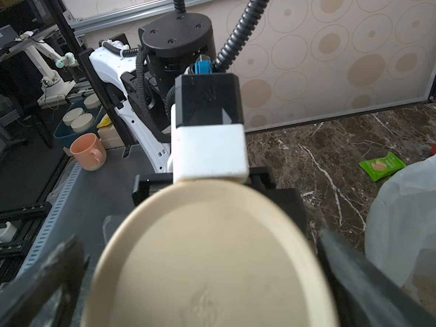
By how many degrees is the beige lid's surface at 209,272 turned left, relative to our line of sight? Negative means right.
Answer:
5
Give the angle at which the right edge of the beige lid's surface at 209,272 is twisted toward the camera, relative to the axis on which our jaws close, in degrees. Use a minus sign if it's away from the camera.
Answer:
7
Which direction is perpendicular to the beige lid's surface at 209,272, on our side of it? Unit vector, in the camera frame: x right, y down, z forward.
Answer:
x=-0.06, y=-0.34, z=-0.94
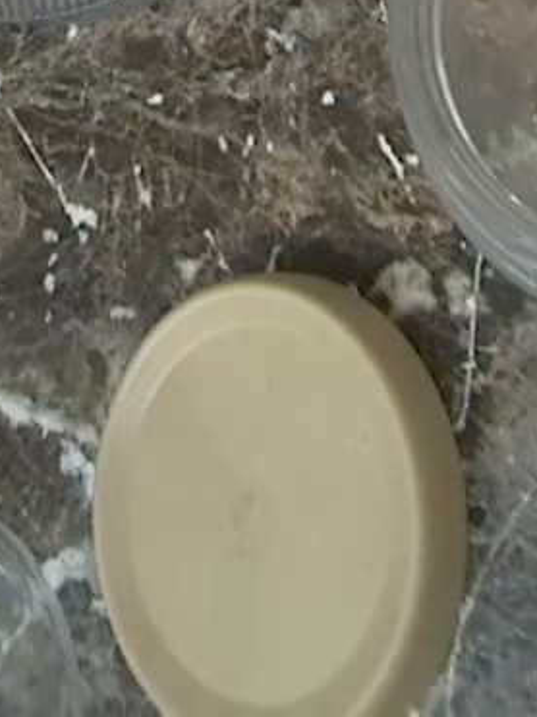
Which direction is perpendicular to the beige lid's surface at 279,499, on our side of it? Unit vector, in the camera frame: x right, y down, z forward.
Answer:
x=-0.44, y=0.00, z=-0.90
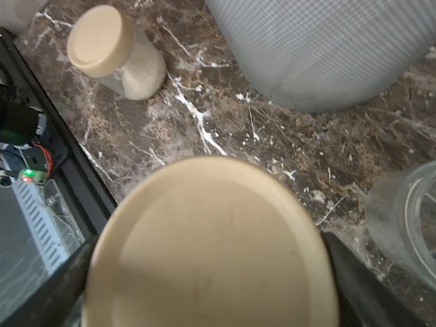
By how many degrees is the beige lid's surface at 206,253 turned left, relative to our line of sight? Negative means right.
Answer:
5
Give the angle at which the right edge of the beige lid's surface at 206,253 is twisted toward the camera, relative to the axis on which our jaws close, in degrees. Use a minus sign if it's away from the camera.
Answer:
4
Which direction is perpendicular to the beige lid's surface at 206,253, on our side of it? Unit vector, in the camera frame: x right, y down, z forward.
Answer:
x=-0.04, y=-0.20, z=-0.98
